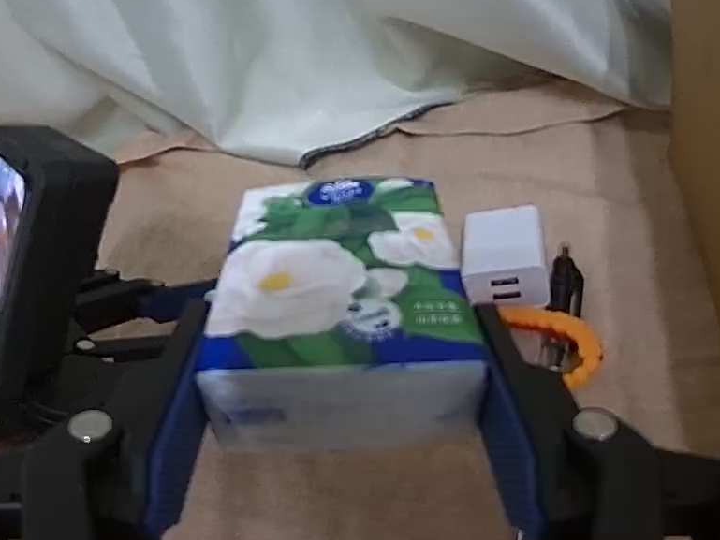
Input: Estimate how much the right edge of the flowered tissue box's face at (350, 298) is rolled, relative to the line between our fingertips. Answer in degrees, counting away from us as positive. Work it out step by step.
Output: Normal (right, down, forward): [-0.02, -0.79, -0.62]
Line between the fingertips: [1.00, 0.00, 0.04]
Result: -2
